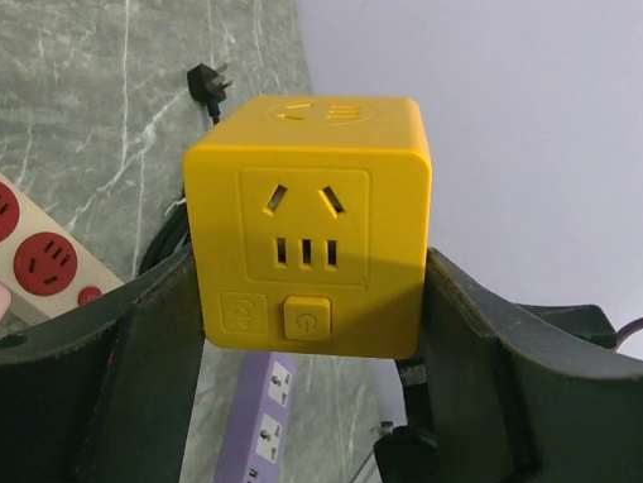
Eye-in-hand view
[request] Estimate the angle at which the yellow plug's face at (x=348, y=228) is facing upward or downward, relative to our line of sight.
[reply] Down by 28 degrees.
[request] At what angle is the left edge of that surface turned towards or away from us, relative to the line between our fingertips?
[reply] Away by 5 degrees.
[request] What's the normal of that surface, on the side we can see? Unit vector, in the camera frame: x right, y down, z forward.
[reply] [-0.12, 0.49, -0.87]
